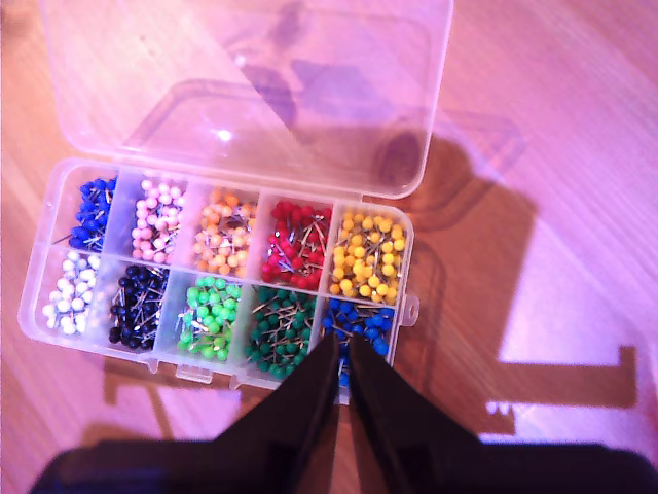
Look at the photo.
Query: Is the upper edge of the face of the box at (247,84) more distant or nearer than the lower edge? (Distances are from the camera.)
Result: more distant
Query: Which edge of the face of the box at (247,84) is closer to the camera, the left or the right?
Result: right
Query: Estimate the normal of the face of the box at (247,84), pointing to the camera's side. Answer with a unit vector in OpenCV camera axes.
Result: (-0.13, -0.11, -0.99)
